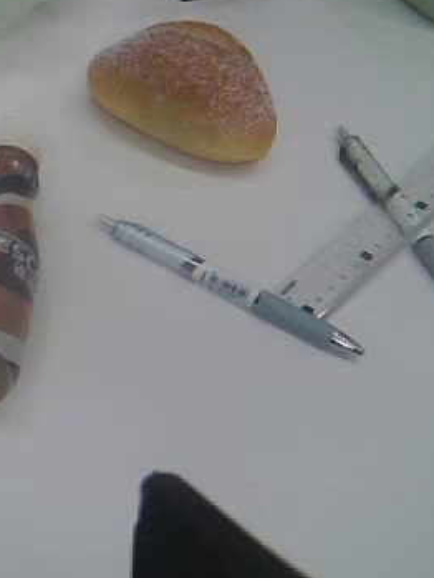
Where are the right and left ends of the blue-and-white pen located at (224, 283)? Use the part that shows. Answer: (361, 356) and (99, 218)
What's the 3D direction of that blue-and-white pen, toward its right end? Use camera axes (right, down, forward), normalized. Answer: [0.86, 0.50, -0.11]
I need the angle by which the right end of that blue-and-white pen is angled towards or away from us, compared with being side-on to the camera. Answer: 6° towards.
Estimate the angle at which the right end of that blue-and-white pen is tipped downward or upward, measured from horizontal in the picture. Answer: 28° down.
